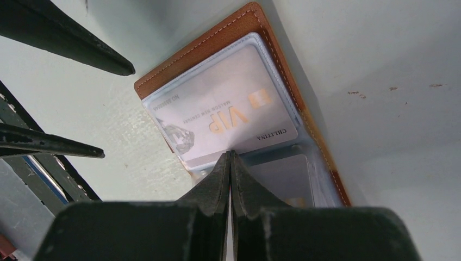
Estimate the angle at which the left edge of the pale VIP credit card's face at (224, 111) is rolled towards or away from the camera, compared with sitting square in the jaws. Away by 23°.
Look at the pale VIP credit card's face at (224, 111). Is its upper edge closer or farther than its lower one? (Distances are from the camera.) Closer.
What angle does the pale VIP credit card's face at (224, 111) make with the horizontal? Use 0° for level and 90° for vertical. 0°.
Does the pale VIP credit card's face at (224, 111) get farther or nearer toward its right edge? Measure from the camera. Nearer.
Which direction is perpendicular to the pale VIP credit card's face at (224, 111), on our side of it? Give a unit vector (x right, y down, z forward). (-0.40, 0.44, -0.81)
